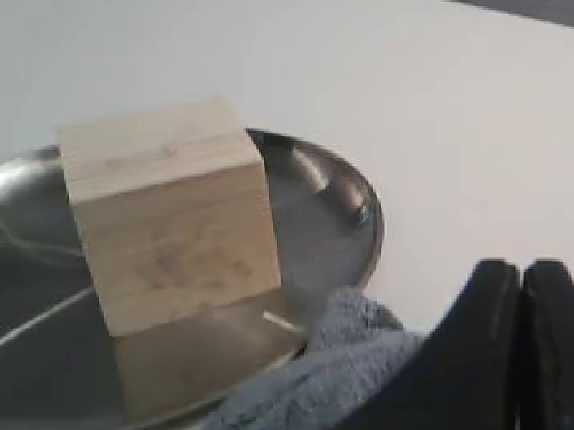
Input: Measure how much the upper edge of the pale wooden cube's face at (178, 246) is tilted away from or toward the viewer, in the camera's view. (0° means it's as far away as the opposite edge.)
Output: 32 deg toward the viewer
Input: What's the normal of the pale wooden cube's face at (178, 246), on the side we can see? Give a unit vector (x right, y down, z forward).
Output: [0.26, 0.49, -0.83]
